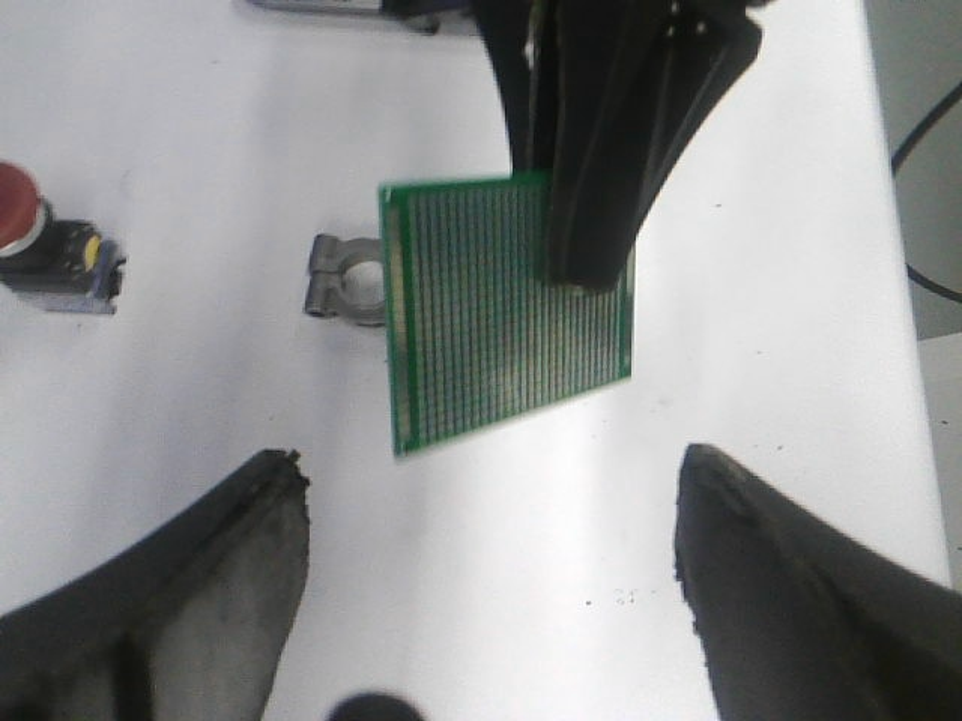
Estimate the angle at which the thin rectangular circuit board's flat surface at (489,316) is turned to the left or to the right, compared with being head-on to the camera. Right by 40 deg.
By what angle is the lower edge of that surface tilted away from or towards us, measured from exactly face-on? Away by 15 deg.
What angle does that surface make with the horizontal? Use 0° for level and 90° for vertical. 51 deg.
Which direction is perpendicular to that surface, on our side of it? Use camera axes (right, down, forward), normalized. (0.63, 0.24, -0.74)
